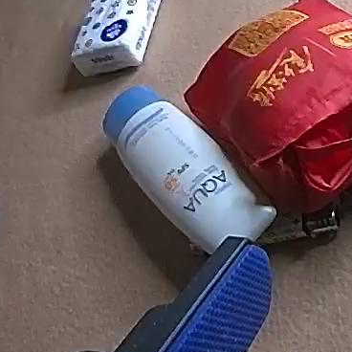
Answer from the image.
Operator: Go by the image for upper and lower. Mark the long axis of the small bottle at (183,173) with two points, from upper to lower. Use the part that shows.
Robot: (120,95) and (251,248)
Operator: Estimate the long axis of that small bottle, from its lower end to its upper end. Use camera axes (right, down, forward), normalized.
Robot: x=-0.46, y=-0.52, z=0.72
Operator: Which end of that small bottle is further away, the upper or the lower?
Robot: the upper end
